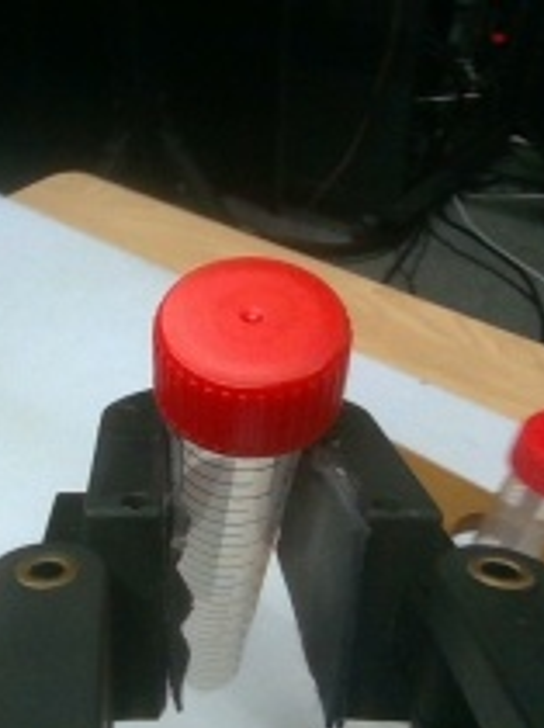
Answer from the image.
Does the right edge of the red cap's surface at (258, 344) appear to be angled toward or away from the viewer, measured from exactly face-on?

Away from the viewer.

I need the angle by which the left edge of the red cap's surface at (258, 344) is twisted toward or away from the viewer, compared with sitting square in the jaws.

0 degrees.

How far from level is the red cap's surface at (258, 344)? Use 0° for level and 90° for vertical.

11 degrees.

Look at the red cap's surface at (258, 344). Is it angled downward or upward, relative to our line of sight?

Upward.

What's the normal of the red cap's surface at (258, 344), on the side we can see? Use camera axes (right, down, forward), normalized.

x=0.13, y=-0.68, z=-0.73

